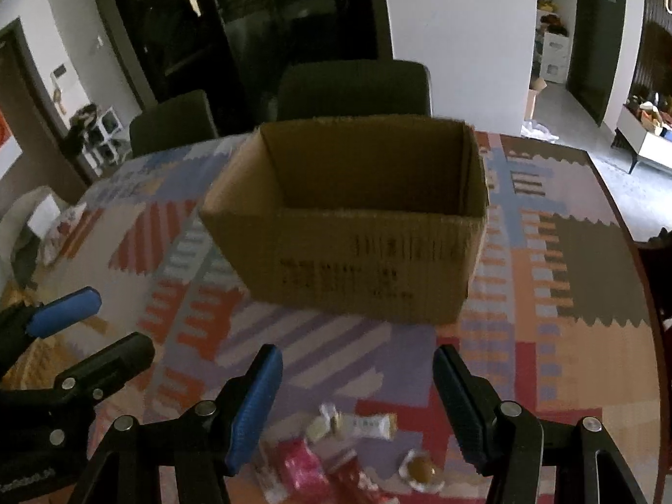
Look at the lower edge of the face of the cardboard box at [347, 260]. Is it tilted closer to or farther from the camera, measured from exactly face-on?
farther

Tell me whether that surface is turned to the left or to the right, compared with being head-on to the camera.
left

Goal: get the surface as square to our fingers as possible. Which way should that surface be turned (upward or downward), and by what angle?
turn it 41° up

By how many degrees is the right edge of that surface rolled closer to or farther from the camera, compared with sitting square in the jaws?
12° closer

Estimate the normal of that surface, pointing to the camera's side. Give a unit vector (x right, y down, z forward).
(-0.24, 0.78, -0.58)

